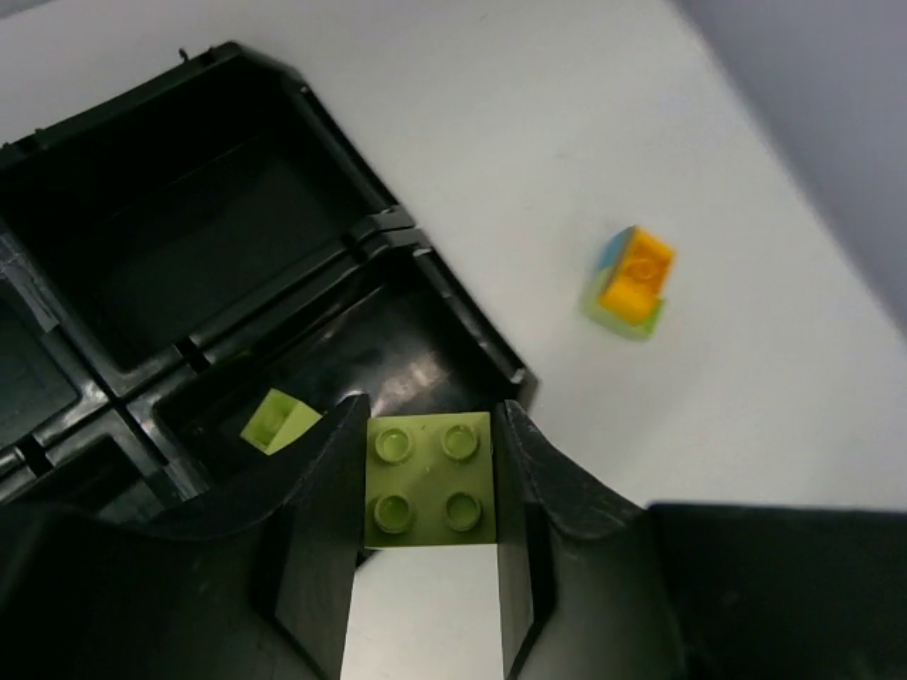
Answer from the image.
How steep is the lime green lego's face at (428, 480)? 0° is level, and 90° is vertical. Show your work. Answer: Normal (right, down, forward): [0.01, -0.27, -0.96]
Up: [0.28, -0.19, -0.94]
Result: 17 deg
